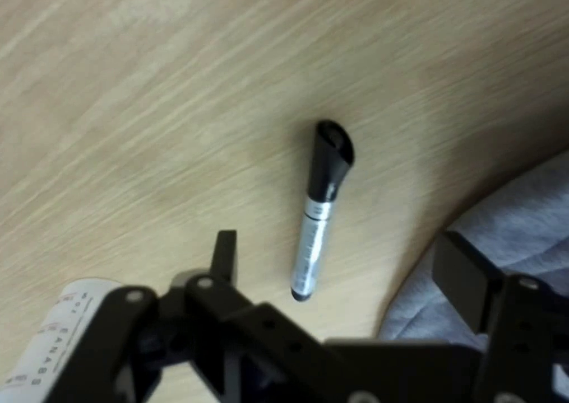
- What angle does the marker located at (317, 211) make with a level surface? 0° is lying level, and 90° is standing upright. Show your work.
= Ends: upper (337, 121); lower (298, 301)
Axis, lower to upper (right, down, forward): [0.09, -0.70, -0.70]
Up: [-0.02, 0.67, -0.74]
Result: 3 degrees
